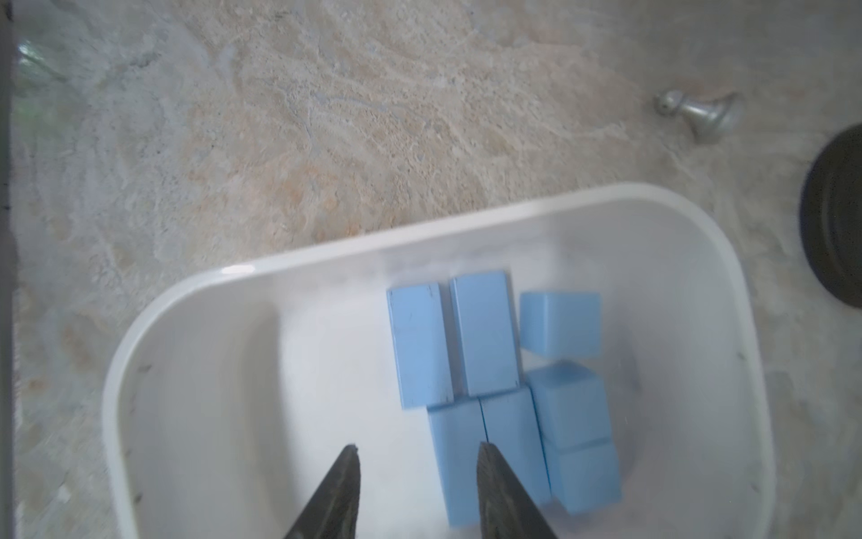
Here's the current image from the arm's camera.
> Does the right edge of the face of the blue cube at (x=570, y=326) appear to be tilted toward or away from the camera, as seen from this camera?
away from the camera
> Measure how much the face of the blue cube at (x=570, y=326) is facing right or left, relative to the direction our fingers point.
9 degrees right
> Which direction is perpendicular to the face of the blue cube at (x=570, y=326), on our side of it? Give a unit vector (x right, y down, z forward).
[0.17, -0.06, -0.98]
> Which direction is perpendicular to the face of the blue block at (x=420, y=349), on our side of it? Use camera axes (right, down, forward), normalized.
[0.05, -0.03, -1.00]
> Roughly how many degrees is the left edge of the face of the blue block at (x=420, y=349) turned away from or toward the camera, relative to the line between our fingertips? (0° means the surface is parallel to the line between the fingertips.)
1 degree toward the camera
